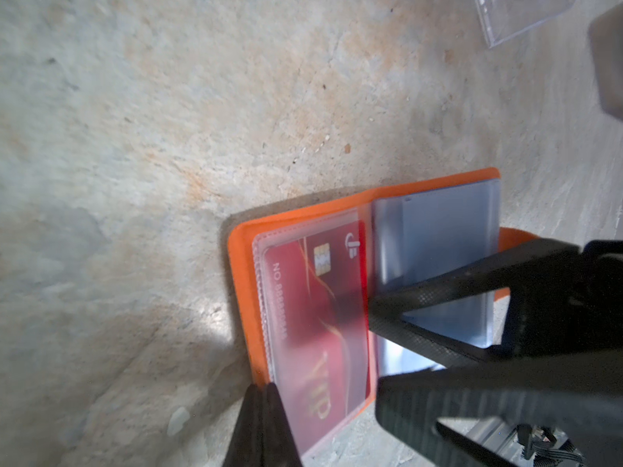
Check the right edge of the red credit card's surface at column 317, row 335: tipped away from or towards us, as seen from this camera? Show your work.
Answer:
Normal (right, down, forward): x=0.68, y=0.08, z=-0.73
Result: away
